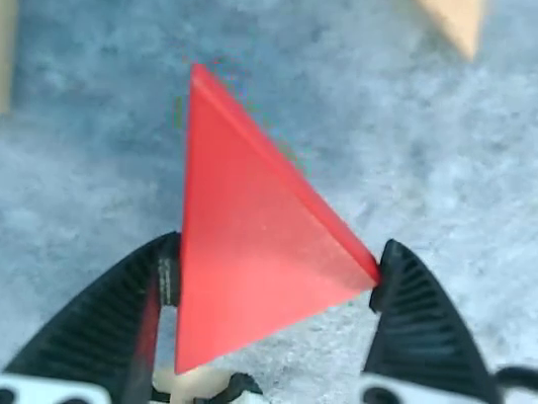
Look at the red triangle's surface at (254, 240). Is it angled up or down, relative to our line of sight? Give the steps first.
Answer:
Normal (right, down, forward): x=0.02, y=0.58, z=-0.82
Result: down
